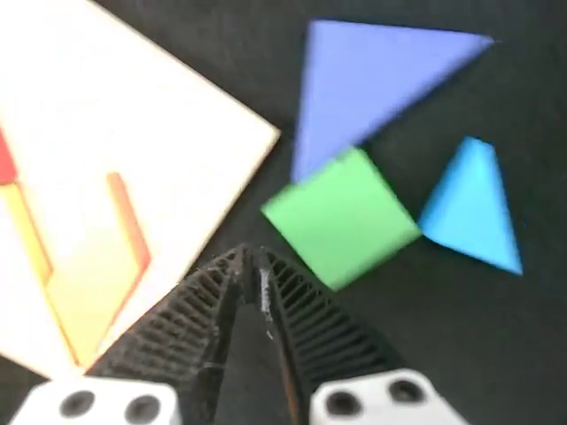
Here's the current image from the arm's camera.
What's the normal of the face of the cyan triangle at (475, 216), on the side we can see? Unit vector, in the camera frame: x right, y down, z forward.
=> x=0.02, y=0.31, z=-0.95
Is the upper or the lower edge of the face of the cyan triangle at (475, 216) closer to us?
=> Upper.
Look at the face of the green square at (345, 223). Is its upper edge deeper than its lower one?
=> No.
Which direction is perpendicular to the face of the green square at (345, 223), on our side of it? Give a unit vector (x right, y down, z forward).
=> x=0.02, y=0.27, z=-0.96
